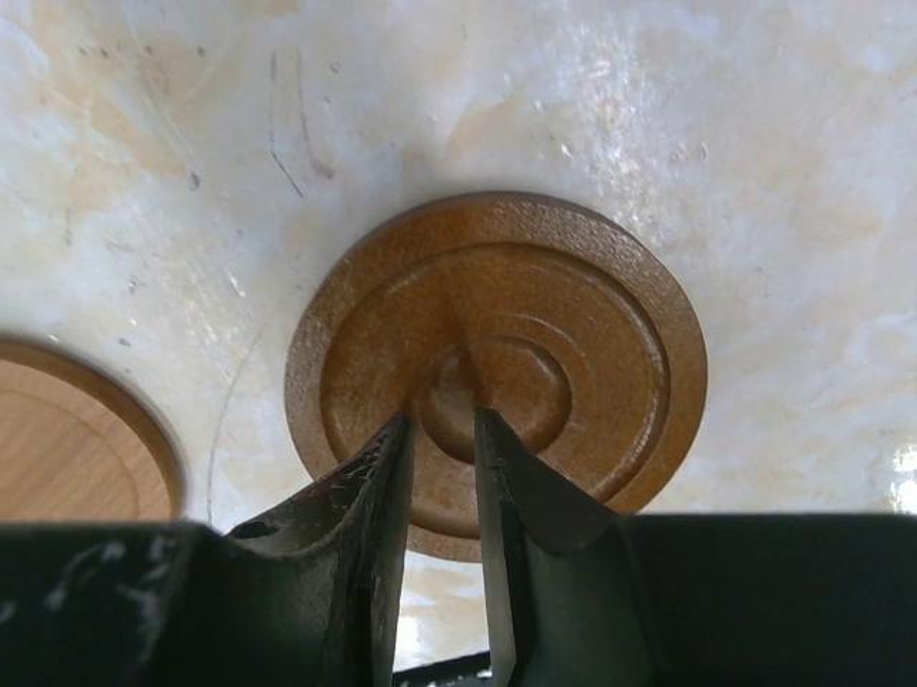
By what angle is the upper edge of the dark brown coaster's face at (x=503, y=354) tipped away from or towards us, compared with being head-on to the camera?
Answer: towards by 26 deg
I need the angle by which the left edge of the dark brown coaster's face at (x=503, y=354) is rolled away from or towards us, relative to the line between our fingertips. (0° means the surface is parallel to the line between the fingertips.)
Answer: away by 2 deg
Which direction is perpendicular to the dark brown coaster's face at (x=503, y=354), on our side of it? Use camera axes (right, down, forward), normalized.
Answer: (-0.03, 0.42, -0.91)
